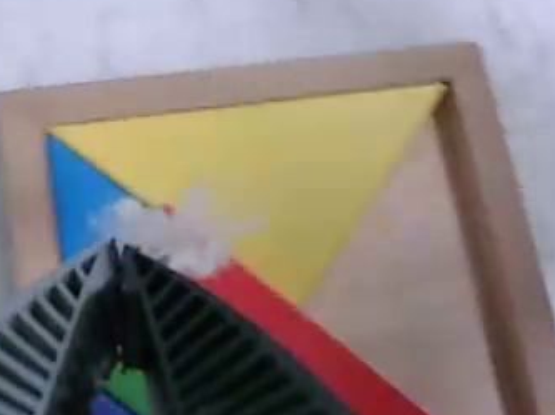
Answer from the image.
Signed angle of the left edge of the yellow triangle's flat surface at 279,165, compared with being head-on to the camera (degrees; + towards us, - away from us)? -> 14
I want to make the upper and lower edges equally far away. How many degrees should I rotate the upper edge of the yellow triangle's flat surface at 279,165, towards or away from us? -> turn it towards us by 11°
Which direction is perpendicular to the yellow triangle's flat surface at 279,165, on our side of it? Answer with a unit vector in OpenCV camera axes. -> [0.23, -0.14, -0.96]
